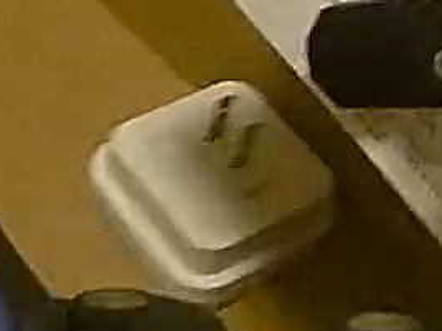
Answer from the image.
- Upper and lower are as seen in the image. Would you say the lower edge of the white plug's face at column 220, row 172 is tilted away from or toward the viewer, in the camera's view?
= toward the viewer
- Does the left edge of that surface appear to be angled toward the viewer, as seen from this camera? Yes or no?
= yes
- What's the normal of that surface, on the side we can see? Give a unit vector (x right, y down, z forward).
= x=0.22, y=-0.56, z=-0.80
